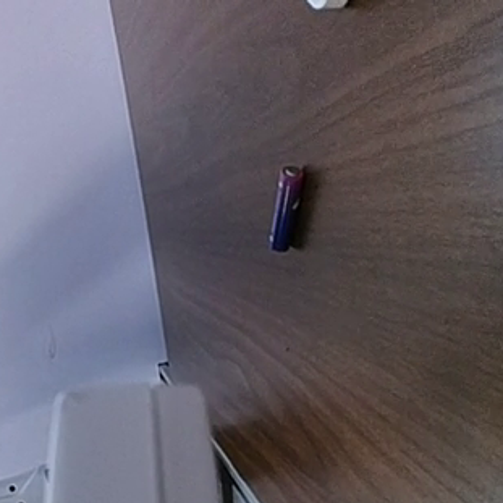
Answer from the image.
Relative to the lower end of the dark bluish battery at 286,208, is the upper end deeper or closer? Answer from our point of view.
Closer

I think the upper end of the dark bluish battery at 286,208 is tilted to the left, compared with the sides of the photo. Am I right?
No

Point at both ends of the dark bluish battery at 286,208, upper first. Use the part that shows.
294,166 and 278,251

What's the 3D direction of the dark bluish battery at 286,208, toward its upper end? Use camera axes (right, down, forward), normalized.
[0.13, -0.79, -0.60]

